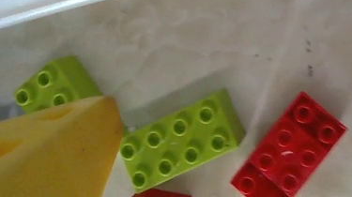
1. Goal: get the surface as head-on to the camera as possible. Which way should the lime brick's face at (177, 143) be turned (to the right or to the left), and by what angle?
turn it 21° to the right
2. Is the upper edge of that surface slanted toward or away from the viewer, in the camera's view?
toward the viewer
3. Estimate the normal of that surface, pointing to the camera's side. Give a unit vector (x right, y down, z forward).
(-0.36, 0.18, -0.92)
